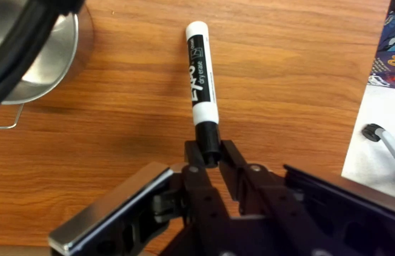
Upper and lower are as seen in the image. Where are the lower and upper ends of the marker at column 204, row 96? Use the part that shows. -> column 210, row 167 and column 197, row 21
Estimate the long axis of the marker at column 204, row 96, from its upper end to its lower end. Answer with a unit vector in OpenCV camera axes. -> [0.07, 0.90, -0.44]
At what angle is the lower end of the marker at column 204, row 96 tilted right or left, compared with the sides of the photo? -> Right by 5°.
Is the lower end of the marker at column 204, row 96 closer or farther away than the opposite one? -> Closer.
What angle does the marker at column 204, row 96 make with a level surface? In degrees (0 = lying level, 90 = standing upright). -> 42°.
